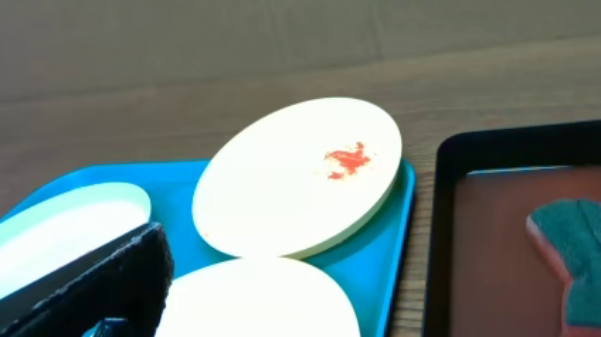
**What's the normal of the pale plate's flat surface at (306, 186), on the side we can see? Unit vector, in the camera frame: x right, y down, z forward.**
(-0.35, -0.70, -0.62)

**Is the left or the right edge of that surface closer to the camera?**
Right.

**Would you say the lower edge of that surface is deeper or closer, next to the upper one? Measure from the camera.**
Closer.

